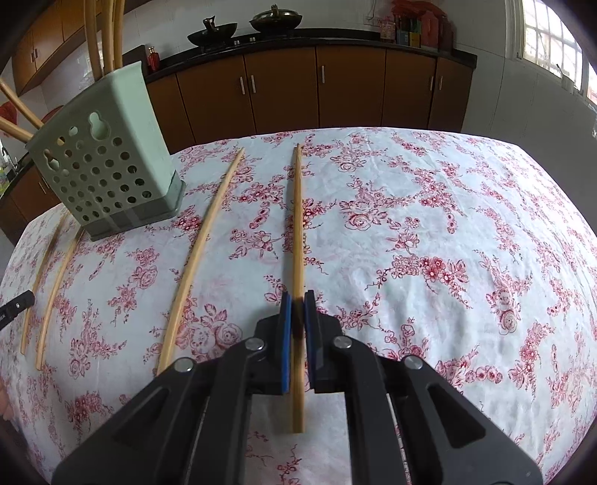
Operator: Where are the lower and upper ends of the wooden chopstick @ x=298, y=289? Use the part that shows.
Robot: x=298, y=432 and x=297, y=144
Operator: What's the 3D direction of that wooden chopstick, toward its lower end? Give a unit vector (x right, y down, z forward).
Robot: (0.00, 0.78, -0.63)
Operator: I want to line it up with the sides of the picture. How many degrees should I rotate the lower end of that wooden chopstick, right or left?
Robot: 0°
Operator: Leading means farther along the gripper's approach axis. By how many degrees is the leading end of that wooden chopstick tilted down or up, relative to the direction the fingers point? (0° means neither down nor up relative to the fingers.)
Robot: up by 36°
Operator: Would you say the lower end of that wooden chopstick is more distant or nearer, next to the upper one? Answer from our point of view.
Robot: nearer
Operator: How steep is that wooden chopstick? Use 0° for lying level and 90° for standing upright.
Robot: 1°
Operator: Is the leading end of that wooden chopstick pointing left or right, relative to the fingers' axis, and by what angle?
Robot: 0°
